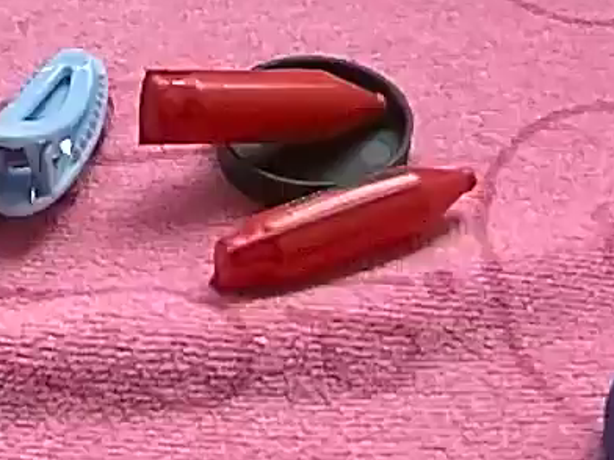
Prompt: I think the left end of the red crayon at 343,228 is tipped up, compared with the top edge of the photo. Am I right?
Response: No

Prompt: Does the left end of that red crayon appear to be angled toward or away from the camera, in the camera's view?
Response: Toward

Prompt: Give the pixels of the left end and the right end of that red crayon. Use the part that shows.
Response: 209,273 and 476,181

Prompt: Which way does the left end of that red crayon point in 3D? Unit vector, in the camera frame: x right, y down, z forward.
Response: [-0.88, 0.30, -0.37]

